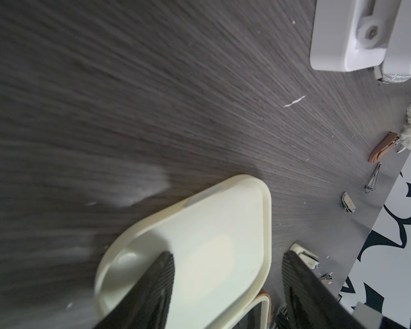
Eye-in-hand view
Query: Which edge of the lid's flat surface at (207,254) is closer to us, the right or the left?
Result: The left edge.
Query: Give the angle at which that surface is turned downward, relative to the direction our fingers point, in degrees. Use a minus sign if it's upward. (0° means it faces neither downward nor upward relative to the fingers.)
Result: -4
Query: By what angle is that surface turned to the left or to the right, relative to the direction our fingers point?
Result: 35 degrees to the right.
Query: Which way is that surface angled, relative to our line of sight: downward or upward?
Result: Downward.
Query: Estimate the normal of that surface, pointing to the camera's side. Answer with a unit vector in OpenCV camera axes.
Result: x=0.50, y=0.33, z=-0.80
